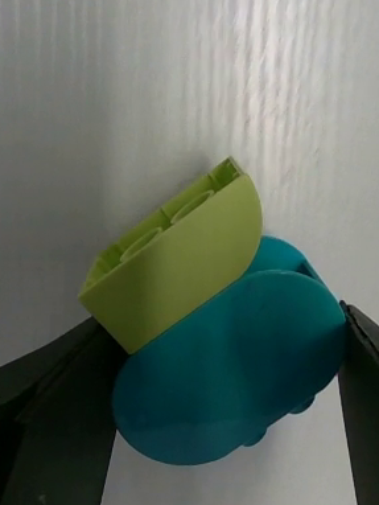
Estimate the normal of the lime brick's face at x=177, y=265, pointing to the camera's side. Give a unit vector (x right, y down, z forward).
x=0.16, y=0.27, z=-0.95
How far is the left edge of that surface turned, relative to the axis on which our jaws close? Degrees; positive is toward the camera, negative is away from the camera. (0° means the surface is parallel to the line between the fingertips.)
16
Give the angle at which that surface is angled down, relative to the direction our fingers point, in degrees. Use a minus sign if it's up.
-34
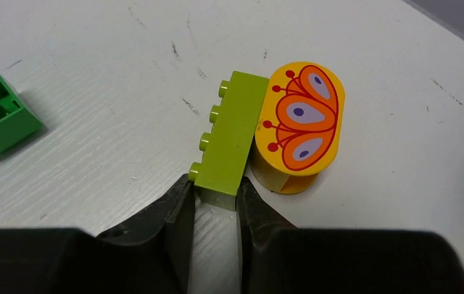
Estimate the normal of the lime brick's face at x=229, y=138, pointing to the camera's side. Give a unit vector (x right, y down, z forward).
x=-0.01, y=-0.31, z=-0.95
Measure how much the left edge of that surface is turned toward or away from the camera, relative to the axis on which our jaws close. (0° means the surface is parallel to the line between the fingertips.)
Away from the camera by 1 deg
